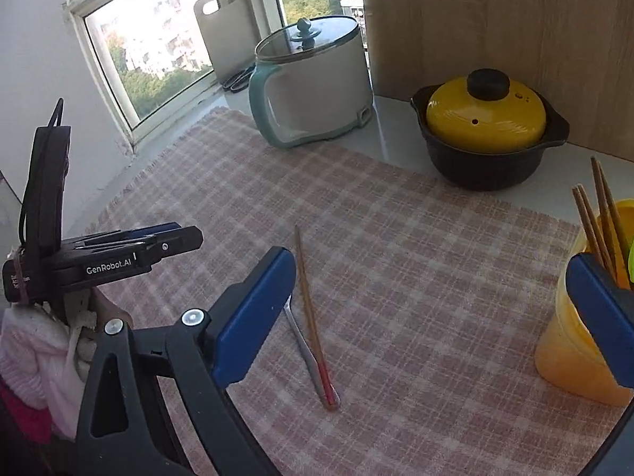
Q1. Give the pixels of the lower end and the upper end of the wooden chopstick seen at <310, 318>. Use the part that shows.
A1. <333, 409> and <295, 225>

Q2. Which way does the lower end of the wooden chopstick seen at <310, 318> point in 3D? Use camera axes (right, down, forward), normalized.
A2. [0.13, 0.77, -0.63]

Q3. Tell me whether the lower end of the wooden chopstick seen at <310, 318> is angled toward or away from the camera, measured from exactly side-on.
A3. toward

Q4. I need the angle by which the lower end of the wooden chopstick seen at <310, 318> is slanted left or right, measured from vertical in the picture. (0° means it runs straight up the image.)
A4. 12 degrees right

